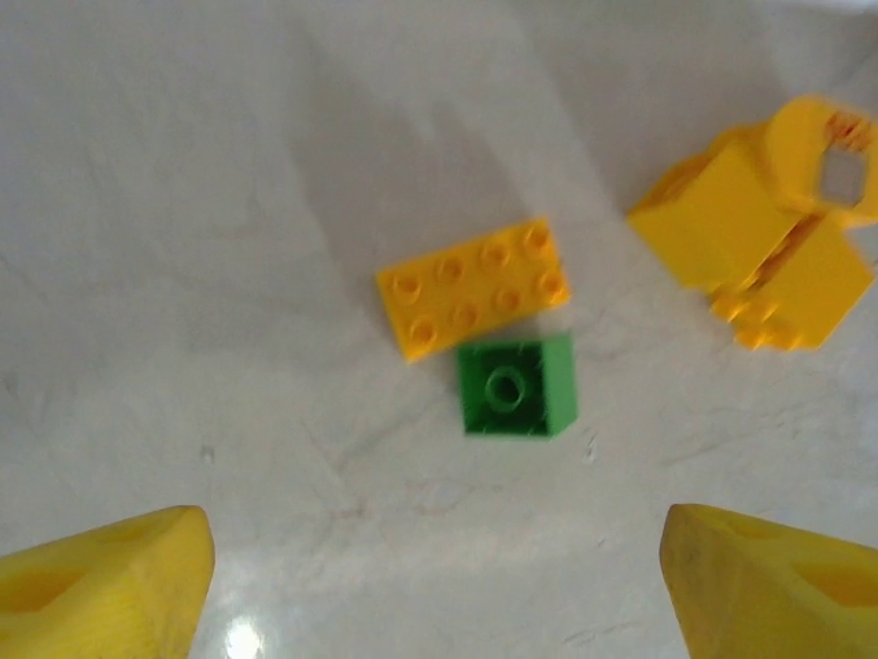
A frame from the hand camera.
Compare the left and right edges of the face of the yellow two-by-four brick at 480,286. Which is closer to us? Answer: The left edge.
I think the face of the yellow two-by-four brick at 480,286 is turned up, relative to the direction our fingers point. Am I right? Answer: Yes.
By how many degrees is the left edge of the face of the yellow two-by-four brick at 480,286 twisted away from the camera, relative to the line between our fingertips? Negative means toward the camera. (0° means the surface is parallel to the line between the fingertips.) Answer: -12
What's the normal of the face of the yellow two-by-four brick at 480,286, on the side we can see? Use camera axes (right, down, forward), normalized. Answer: (0.21, -0.03, -0.98)
